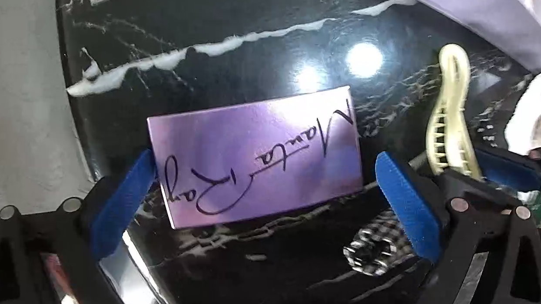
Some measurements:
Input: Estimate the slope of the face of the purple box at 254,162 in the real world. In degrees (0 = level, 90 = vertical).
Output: 2°
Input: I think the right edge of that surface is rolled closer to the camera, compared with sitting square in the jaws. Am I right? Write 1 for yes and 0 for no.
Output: 0
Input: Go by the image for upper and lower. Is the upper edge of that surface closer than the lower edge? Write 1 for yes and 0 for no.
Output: 1
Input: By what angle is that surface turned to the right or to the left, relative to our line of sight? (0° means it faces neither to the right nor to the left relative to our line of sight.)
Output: 8° to the right
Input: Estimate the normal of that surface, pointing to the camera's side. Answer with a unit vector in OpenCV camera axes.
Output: (0.19, 0.17, -0.97)
